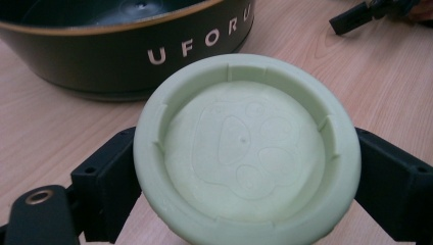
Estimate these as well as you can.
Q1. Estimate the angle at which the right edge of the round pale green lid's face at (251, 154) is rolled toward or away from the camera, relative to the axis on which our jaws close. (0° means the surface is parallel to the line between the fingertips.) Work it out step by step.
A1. Normal (right, down, forward): (0.00, -0.46, -0.89)
Line between the fingertips: (1.00, 0.00, 0.00)
Result: 0°.

